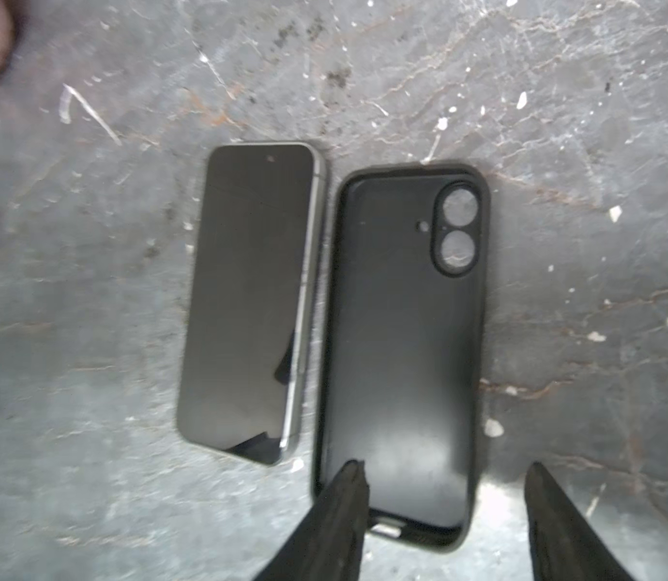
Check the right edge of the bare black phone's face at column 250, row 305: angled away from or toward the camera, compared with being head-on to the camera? toward
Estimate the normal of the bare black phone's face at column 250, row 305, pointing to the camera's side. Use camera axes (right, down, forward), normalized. x=-0.53, y=-0.07, z=-0.85
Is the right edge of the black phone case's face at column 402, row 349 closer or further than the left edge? closer
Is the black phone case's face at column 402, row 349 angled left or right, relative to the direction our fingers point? left
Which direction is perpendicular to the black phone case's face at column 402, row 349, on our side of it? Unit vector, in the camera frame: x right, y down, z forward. x=-0.53, y=-0.07, z=-0.84
